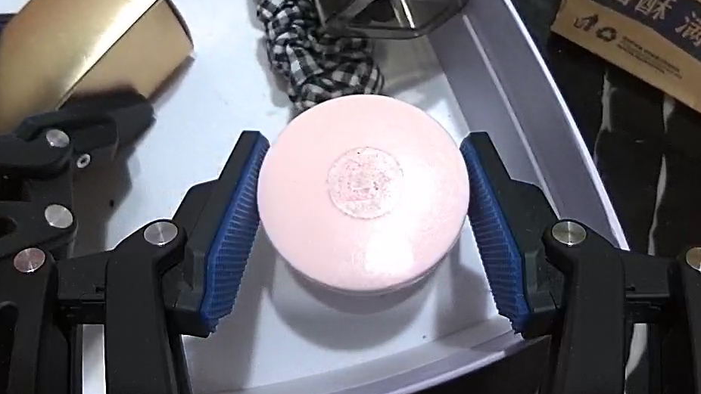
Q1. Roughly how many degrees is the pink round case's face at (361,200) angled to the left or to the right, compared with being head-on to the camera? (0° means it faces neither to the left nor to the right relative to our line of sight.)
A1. 2 degrees to the left

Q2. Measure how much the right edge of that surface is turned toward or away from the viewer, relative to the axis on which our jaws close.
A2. 1 degree toward the viewer

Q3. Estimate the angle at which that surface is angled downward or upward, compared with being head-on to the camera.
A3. 16 degrees upward

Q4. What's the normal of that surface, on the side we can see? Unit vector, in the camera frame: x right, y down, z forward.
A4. (-0.05, -0.28, -0.96)

